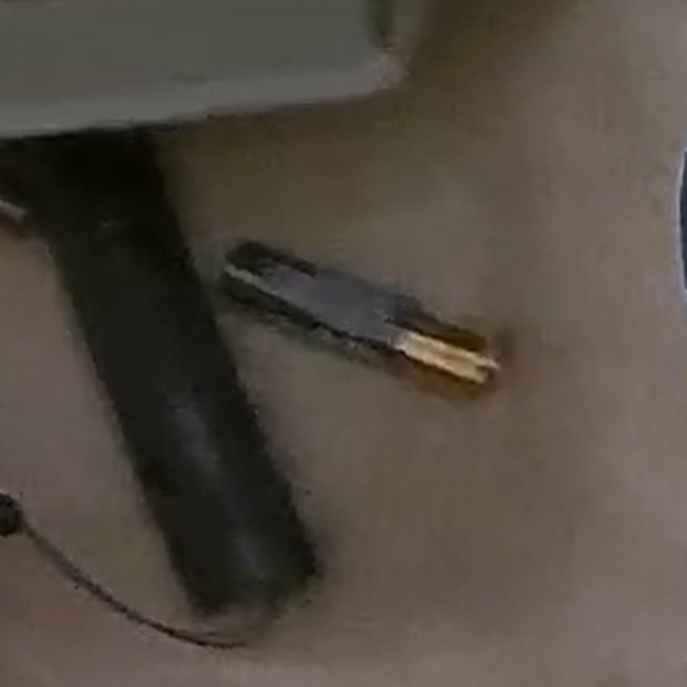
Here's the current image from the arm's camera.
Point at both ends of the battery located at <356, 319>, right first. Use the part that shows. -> <501, 374> and <213, 260>
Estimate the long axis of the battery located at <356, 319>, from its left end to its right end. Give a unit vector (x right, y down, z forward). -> x=0.87, y=0.37, z=-0.32
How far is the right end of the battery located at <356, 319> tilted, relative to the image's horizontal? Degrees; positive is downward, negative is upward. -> 22
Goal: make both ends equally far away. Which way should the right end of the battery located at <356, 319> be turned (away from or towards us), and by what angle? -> turn it away from us by 18°
